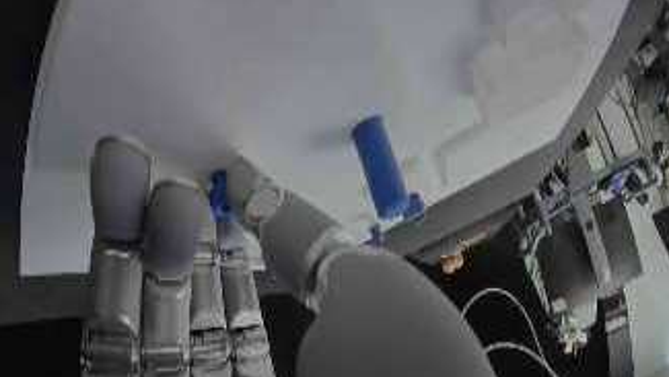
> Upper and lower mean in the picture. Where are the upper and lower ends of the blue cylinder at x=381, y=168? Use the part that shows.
x=364, y=119 and x=396, y=217
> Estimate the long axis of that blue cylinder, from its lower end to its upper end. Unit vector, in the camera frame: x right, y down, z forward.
(-0.29, -0.87, 0.40)
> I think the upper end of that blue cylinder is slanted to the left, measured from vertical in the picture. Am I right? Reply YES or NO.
YES
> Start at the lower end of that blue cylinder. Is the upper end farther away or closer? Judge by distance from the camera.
Farther away.
